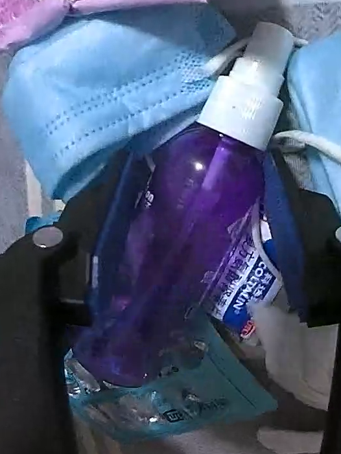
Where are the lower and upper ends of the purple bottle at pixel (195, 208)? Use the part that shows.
(108, 384) and (274, 24)
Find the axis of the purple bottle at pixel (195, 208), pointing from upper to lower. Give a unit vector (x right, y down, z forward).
[-0.40, 0.89, 0.22]
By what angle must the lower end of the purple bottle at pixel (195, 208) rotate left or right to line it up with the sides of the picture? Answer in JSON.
{"turn": "right", "degrees": 25}
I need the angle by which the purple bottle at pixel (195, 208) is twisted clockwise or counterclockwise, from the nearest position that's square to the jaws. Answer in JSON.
{"direction": "clockwise", "degrees": 26}
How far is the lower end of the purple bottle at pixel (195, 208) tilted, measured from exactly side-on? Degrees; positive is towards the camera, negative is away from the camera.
-12
